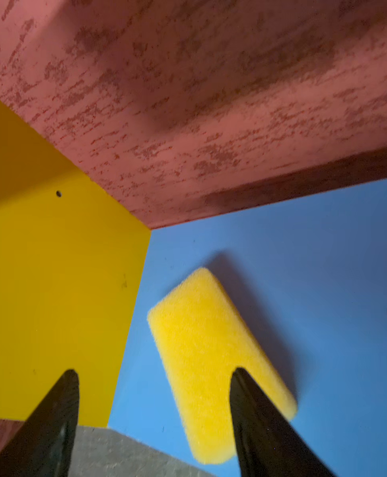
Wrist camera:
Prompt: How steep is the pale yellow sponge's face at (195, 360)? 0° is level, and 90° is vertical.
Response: 2°.

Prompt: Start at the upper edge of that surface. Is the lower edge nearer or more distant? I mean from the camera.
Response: Nearer.

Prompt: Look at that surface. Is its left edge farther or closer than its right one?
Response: Farther.

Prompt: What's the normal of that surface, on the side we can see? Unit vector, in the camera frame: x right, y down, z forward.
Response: (-0.50, -0.47, -0.73)

